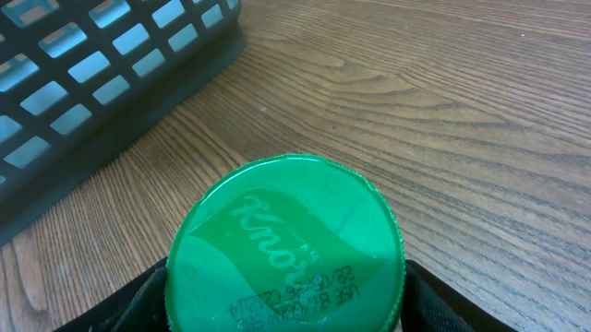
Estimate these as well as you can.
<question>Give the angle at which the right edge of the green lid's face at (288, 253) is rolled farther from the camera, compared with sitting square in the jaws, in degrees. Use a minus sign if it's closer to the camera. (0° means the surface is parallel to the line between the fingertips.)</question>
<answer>-11</answer>
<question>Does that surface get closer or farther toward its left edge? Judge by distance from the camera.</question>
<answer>Farther.</answer>
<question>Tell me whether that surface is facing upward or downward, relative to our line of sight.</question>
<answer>Upward.</answer>
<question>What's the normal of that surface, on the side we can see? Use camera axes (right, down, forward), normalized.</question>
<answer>[-0.18, -0.57, -0.80]</answer>
